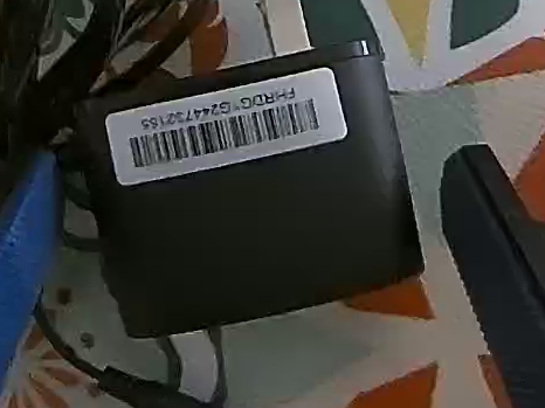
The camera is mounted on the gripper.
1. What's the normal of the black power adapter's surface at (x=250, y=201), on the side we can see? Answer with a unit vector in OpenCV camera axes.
[0.02, 0.13, -0.99]
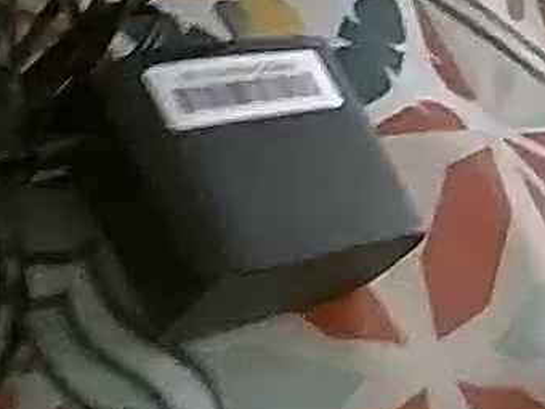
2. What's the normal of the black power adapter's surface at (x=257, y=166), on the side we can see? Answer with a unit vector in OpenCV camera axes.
[0.50, -0.44, -0.75]
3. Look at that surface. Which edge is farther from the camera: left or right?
the right edge
